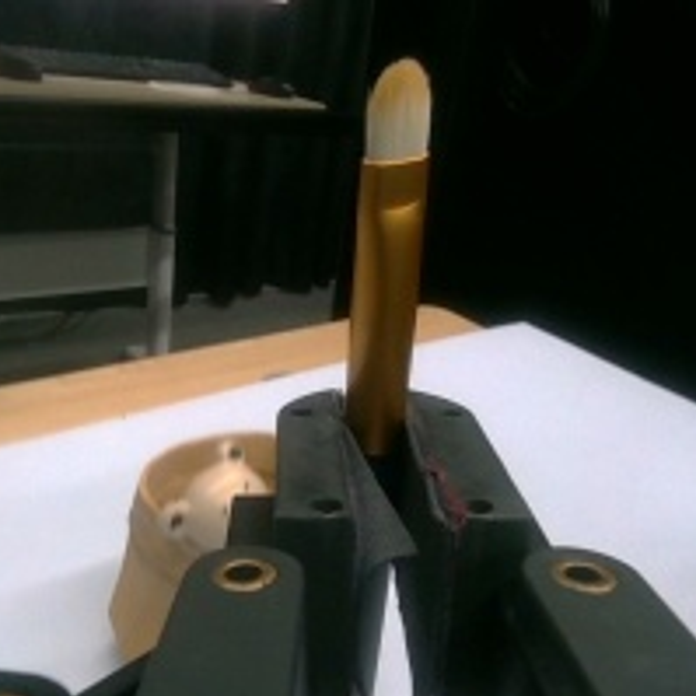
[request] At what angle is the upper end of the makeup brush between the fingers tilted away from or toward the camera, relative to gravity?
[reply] 8° away from the camera
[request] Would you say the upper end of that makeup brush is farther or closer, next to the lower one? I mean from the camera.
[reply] closer
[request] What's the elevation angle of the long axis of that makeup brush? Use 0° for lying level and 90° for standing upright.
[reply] 80°
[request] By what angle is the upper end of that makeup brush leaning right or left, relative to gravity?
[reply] 7° left
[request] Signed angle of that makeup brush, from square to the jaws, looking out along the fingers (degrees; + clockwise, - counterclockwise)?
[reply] 2
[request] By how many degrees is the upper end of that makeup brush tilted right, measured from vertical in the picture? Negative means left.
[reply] 5
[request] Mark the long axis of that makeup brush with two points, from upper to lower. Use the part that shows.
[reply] 405,60 and 373,456
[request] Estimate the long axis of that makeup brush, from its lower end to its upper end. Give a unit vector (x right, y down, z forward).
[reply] [0.06, -0.96, -0.26]
